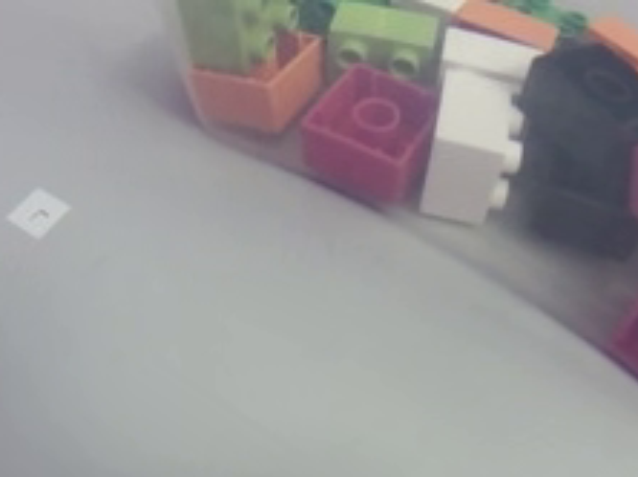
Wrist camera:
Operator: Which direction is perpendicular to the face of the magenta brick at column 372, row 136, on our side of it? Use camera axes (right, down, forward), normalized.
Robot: (-0.57, 0.70, -0.44)
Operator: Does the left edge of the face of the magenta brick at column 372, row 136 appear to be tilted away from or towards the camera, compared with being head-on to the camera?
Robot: away from the camera
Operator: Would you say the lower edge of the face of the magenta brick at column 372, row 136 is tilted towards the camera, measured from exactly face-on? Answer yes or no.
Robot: no
